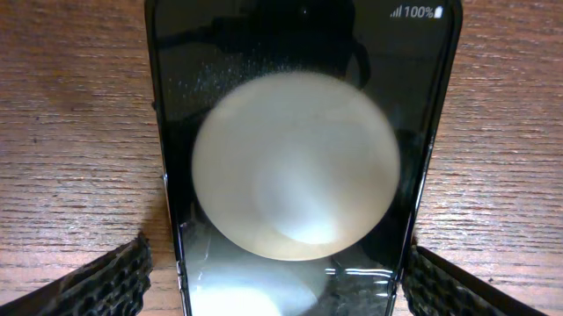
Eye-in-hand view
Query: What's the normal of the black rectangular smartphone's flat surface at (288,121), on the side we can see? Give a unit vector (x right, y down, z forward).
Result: [0.00, 0.29, -0.96]
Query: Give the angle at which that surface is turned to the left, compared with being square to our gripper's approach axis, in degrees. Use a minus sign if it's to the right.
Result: 0
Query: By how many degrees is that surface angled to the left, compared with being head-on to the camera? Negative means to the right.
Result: -2
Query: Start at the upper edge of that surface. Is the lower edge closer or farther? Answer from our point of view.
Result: Farther
